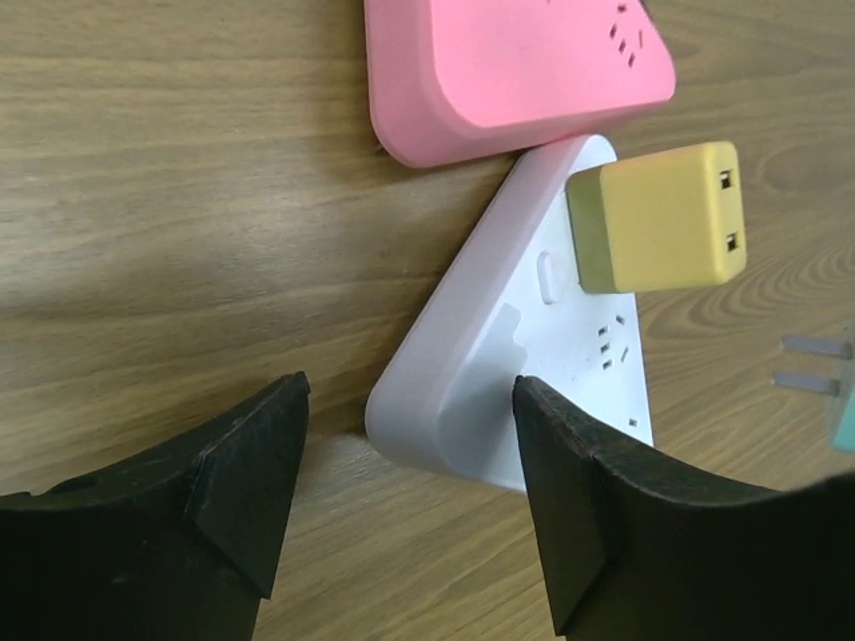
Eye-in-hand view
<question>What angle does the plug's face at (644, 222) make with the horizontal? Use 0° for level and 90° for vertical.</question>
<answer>76°.</answer>
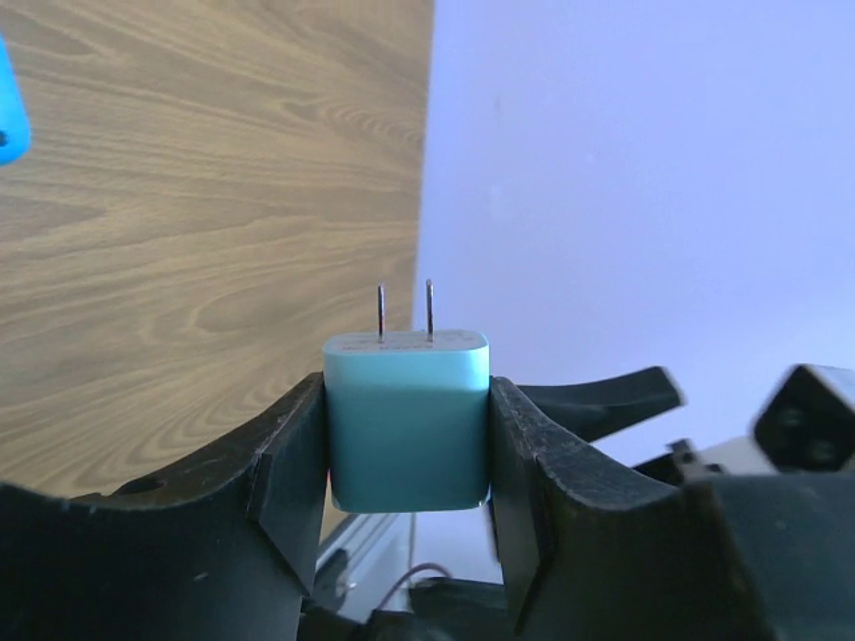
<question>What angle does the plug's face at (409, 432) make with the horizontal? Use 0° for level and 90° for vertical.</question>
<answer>68°.</answer>
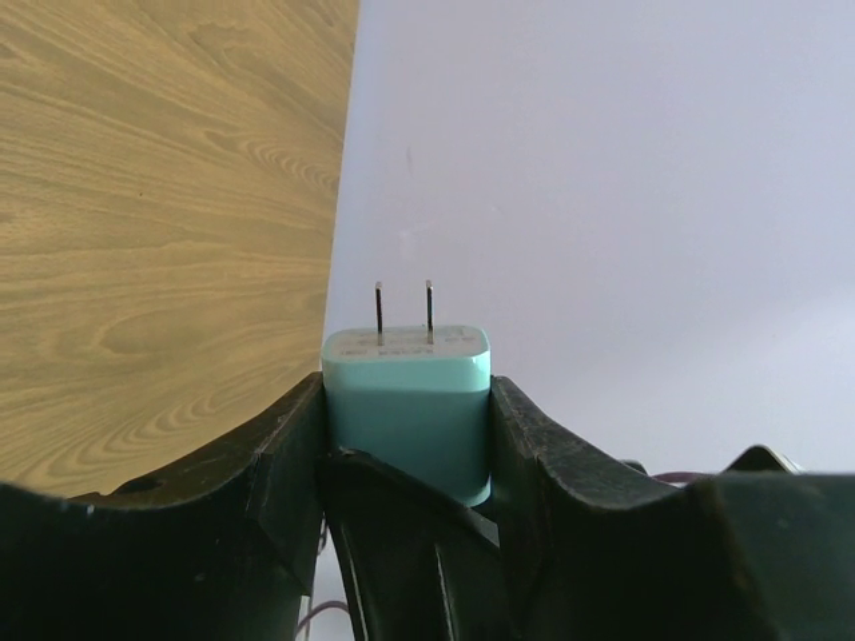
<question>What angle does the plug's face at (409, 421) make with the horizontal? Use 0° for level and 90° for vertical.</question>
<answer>78°.</answer>
